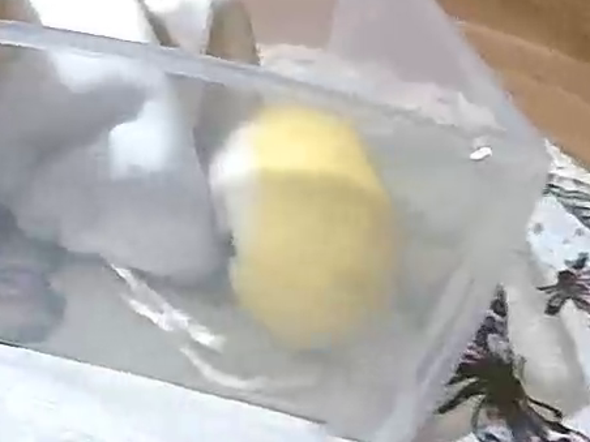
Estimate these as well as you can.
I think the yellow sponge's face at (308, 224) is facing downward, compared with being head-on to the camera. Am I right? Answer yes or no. Yes
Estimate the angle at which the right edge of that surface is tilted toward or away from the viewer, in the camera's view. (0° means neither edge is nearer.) Away by 2 deg
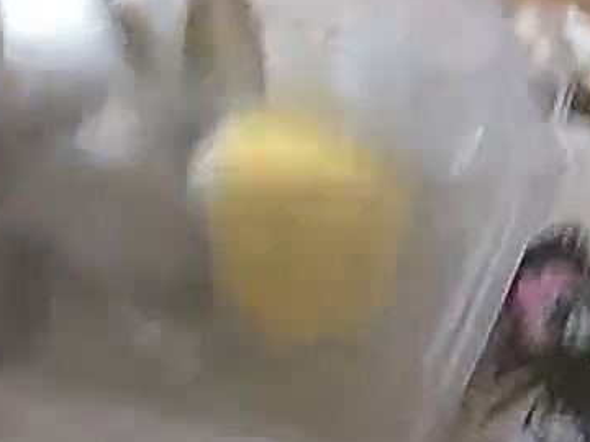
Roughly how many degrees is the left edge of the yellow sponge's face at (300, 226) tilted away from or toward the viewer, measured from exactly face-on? Away by 7 deg
